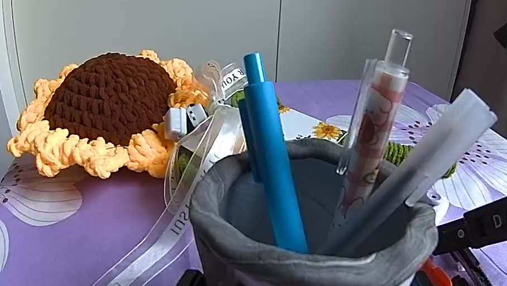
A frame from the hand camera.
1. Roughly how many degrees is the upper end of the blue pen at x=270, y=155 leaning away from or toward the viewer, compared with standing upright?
26 degrees away from the viewer.
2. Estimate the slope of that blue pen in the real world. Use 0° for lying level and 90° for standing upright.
61 degrees.
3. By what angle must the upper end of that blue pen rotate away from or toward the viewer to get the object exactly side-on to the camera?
Turn it 4 degrees away from the viewer.
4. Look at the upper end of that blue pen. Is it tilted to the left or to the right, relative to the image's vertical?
To the left.
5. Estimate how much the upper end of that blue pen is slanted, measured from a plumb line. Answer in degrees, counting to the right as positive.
-16
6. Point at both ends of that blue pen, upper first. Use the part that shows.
x=250, y=54 and x=293, y=255
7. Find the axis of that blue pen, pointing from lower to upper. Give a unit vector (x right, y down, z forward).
(-0.21, -0.98, -0.02)
